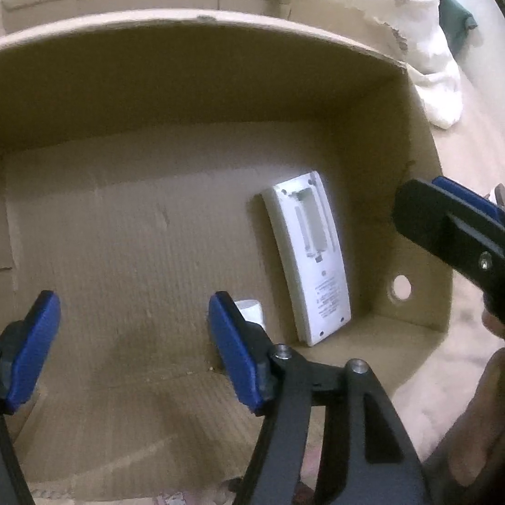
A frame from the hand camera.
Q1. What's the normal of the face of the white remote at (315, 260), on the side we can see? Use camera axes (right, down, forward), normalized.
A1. (0.43, 0.00, -0.90)

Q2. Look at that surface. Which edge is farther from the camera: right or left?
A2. right

